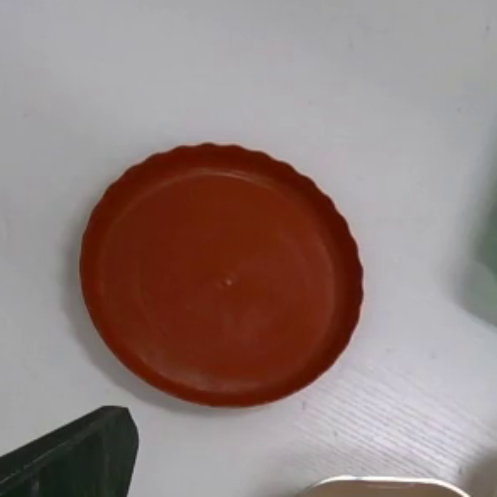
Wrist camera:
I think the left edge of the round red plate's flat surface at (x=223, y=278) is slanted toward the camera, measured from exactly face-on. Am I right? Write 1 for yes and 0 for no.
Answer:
1
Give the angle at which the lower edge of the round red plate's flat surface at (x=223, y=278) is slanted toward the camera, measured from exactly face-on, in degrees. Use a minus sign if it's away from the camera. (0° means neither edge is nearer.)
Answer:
21
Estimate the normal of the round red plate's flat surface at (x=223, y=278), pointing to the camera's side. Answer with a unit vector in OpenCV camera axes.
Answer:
[0.18, -0.40, -0.90]
